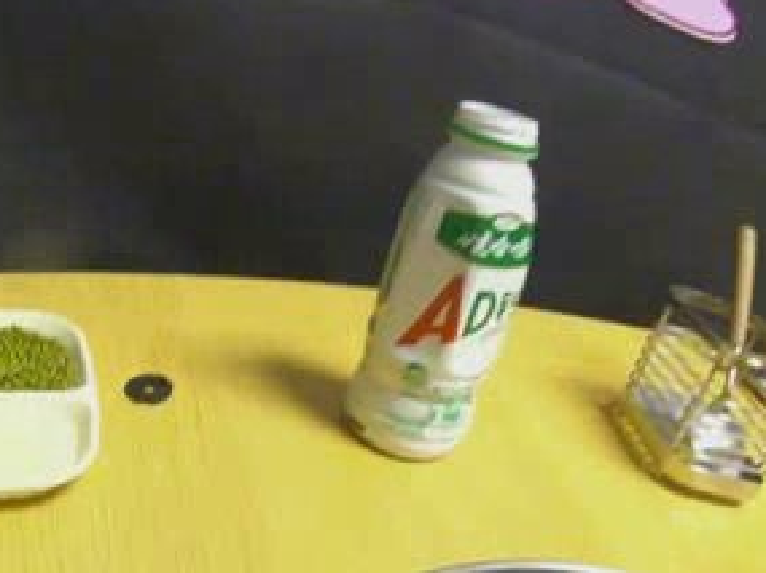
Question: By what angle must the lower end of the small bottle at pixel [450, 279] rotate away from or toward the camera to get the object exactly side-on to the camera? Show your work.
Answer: Ends: lower [390, 453]; upper [497, 107]
Axis, upper to lower (right, down, forward): [-0.26, 0.93, 0.27]
Result: Turn it 15° toward the camera

